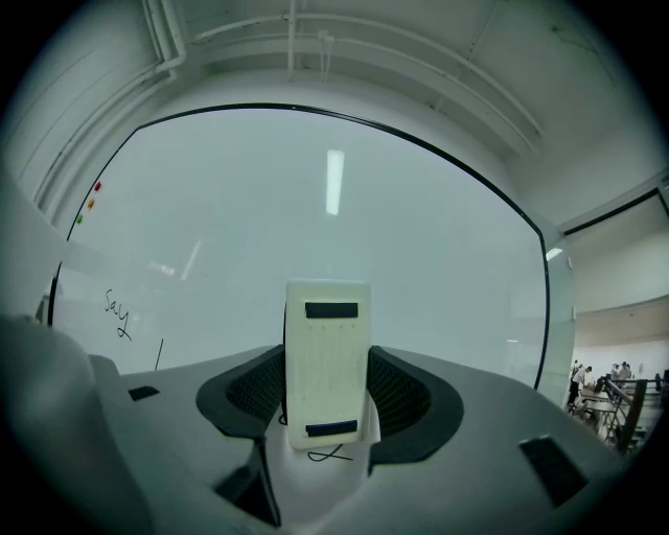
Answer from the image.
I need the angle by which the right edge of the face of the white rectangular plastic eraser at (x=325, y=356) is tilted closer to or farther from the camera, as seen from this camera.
6 degrees farther from the camera
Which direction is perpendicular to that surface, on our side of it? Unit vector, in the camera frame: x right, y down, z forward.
[0.15, -0.24, -0.96]
